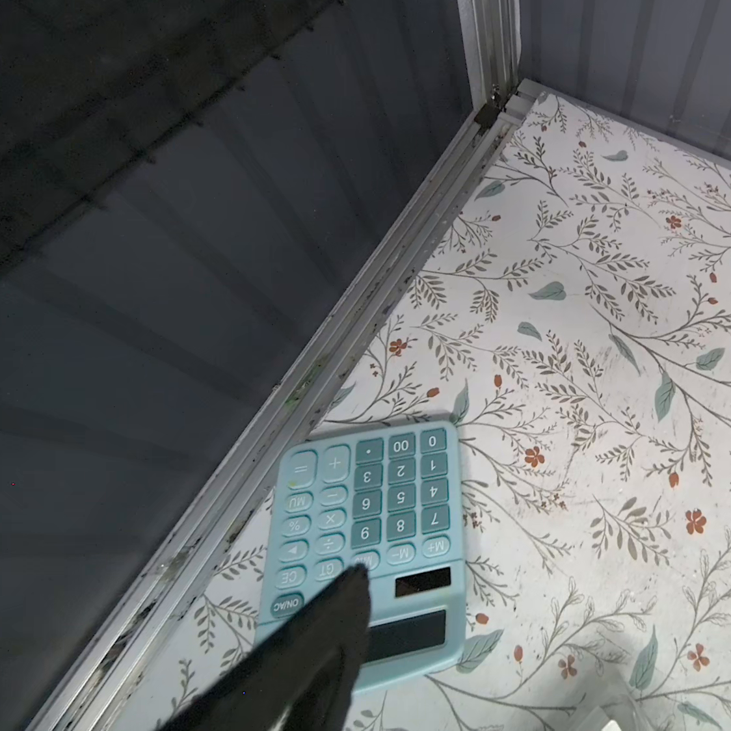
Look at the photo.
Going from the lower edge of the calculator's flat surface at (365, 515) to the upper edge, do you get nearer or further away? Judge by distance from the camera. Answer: Further away
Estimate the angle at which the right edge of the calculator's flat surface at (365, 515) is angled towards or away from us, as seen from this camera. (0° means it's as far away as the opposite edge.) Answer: 19 deg towards
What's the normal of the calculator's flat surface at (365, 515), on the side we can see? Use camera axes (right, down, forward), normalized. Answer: x=-0.31, y=-0.48, z=-0.82
